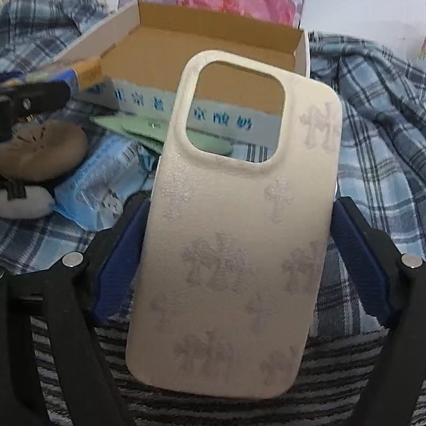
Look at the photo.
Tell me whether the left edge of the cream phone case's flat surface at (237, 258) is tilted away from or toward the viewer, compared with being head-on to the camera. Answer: Toward.
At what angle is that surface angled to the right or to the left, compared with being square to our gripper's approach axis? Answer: Right by 14°.
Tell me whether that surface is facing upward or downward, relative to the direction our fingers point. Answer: Up.
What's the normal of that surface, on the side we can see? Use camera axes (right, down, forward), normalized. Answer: (0.12, -0.08, -0.99)
